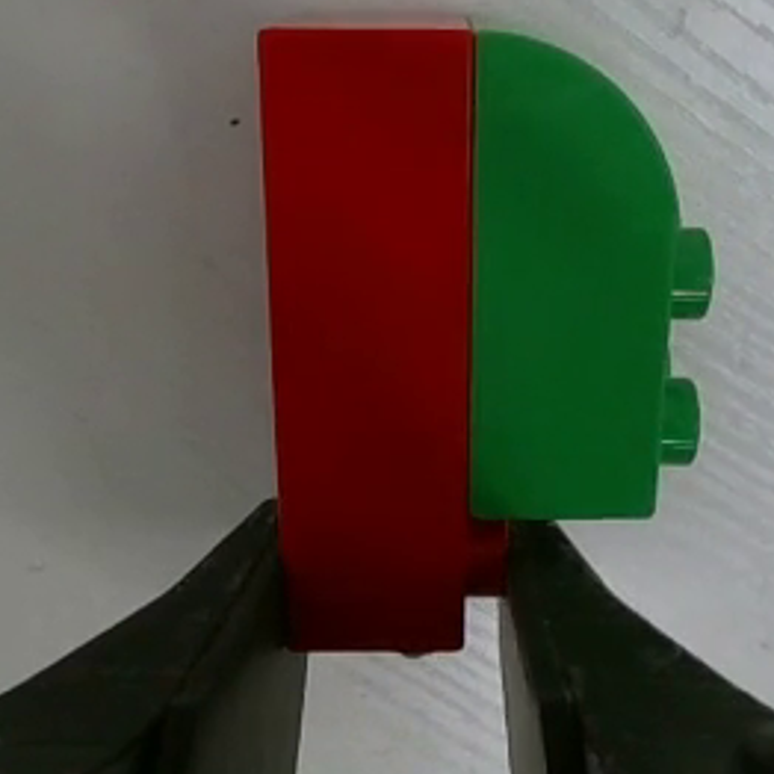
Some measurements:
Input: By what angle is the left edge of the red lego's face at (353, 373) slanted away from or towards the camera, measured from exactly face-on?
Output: 4 degrees away.
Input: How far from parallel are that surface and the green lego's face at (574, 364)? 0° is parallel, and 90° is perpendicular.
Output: 3 degrees.
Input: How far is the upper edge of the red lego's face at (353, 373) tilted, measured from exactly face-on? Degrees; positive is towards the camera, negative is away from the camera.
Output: 18
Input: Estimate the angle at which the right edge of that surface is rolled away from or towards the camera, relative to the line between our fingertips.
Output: 0 degrees.
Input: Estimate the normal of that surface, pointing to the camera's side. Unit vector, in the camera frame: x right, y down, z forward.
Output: [-0.05, 0.33, -0.94]
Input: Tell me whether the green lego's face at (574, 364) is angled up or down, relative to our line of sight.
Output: Down.
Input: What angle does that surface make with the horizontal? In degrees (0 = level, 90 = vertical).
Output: 1 degree.
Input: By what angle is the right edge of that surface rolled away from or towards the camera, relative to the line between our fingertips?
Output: 2 degrees away.
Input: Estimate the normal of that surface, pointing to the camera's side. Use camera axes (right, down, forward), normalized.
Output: [-0.01, 0.30, -0.96]
